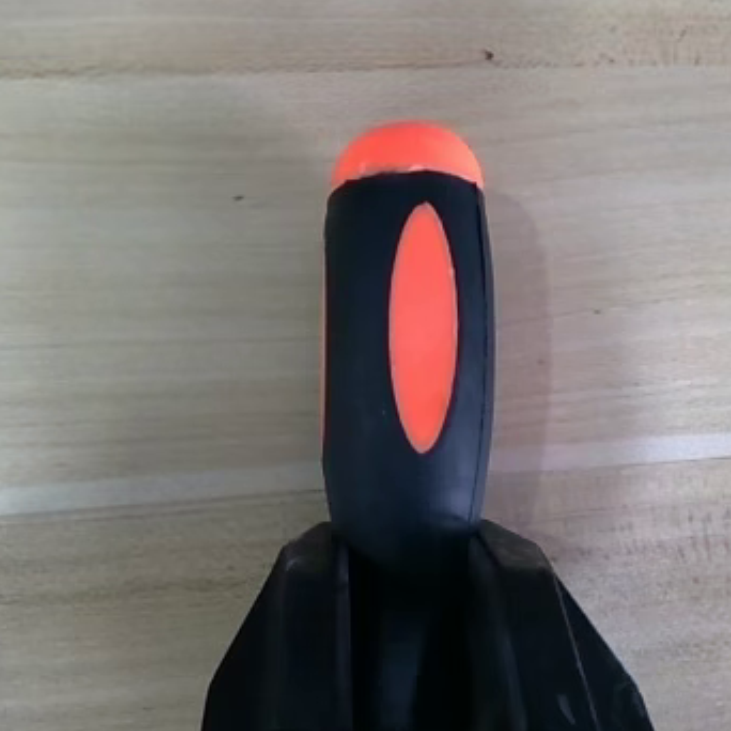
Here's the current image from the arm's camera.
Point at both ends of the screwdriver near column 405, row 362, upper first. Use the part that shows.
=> column 412, row 122 and column 398, row 583
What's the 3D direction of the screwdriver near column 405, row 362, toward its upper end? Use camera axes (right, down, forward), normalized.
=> (0.03, -0.99, 0.17)
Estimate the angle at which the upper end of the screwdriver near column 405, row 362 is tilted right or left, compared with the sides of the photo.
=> Right by 2°.
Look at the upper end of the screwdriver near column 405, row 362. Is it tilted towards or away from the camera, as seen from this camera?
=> Away.
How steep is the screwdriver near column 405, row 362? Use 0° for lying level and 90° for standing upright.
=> 7°.
